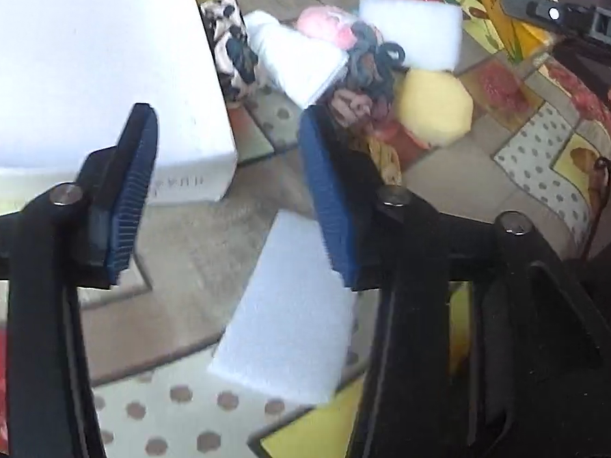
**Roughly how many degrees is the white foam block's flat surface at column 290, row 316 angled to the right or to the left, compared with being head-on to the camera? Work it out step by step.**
Normal (right, down, forward): [0.29, -0.49, -0.82]
Result: right by 17°

